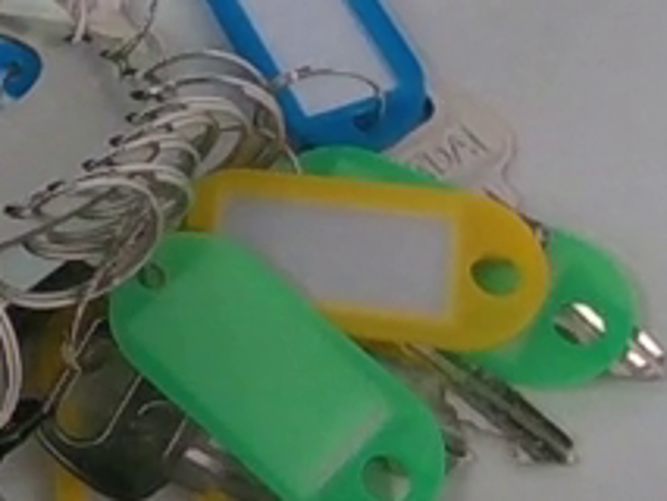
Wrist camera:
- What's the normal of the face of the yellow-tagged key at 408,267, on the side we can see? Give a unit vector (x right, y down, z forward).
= [0.16, -0.35, -0.92]
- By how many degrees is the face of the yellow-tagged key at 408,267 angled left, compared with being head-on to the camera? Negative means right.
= -12
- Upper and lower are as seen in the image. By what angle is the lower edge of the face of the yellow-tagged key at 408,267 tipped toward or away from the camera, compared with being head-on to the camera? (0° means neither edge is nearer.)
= 20 degrees toward
